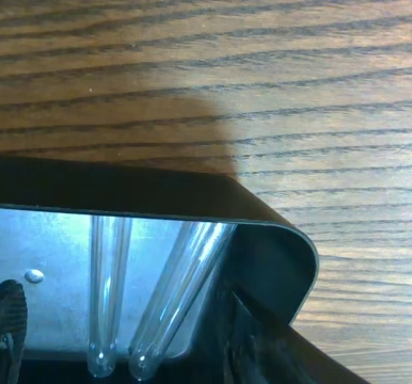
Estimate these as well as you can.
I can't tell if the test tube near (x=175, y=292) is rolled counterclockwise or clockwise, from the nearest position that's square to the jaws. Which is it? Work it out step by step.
Ends: upper (x=213, y=214); lower (x=134, y=376)
Axis, lower to upper (right, down, forward): [0.38, -0.85, -0.37]
Fingers: [-0.19, -0.47, 0.86]
Result: clockwise

